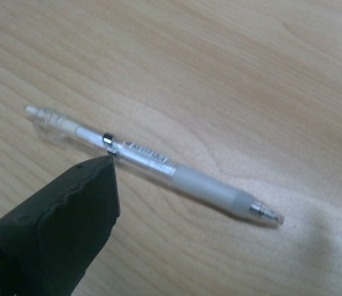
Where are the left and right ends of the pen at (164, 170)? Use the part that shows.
(25, 107) and (282, 223)
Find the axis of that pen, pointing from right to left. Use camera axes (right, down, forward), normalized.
(-0.85, -0.37, 0.36)
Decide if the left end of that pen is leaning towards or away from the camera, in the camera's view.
Away from the camera.
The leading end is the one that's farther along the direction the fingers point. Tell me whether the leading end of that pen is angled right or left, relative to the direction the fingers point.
Left.
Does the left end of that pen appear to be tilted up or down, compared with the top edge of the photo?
Up.
